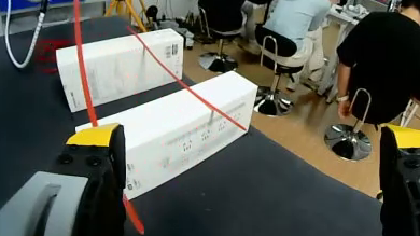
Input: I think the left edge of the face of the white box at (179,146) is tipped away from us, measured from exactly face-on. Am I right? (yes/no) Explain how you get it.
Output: Normal (right, down, forward): (0.65, 0.54, -0.53)
Result: No
